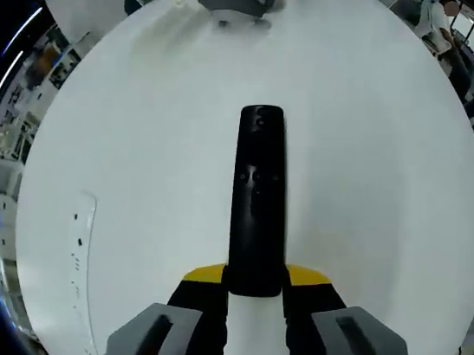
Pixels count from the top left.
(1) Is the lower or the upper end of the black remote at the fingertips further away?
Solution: upper
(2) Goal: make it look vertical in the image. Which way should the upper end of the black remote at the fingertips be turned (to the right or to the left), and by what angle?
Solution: turn it left by 3°
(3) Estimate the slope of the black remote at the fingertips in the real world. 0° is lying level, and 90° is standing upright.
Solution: 1°
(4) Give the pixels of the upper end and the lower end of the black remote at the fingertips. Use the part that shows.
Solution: (263, 105) and (253, 296)
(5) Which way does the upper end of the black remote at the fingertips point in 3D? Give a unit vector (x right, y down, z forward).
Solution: x=0.09, y=-0.96, z=0.26
